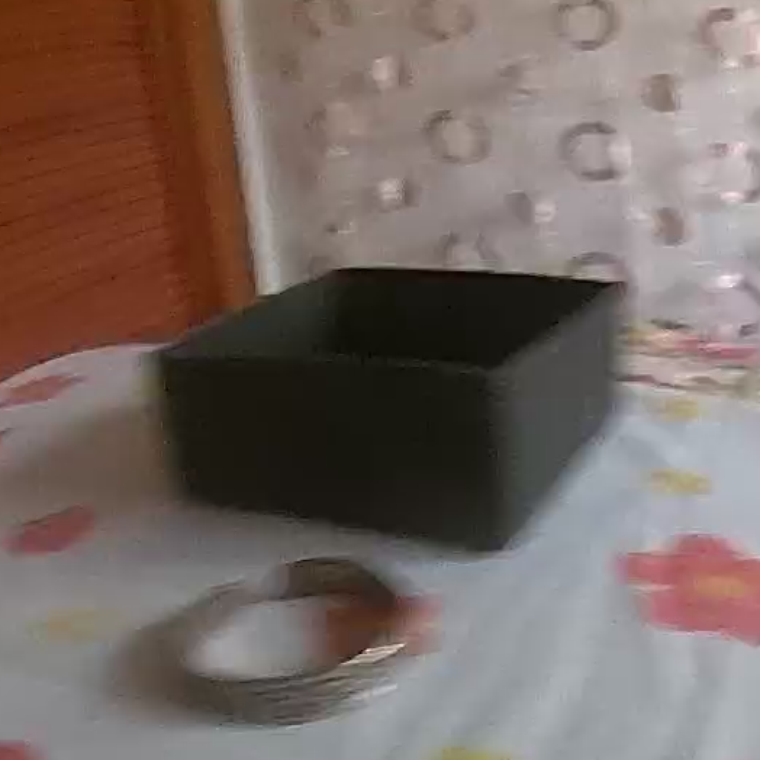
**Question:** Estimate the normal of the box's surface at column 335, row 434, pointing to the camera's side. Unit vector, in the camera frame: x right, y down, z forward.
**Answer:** x=-0.47, y=0.33, z=-0.82

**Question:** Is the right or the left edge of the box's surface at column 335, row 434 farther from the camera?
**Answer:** Left.

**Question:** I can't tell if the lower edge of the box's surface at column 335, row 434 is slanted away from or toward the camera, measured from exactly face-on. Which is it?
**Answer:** Away.

